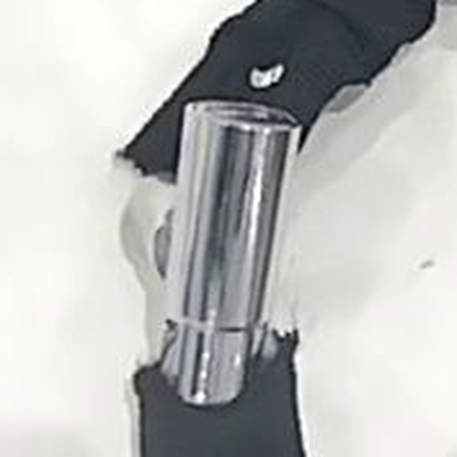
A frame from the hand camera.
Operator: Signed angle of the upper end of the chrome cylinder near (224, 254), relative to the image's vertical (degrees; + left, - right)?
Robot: -5
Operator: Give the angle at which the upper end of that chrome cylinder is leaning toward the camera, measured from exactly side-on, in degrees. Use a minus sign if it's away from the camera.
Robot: 16
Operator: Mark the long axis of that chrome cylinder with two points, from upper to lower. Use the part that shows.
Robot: (236, 101) and (211, 406)
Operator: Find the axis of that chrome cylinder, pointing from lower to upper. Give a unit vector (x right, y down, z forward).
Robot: x=0.08, y=-0.97, z=-0.24
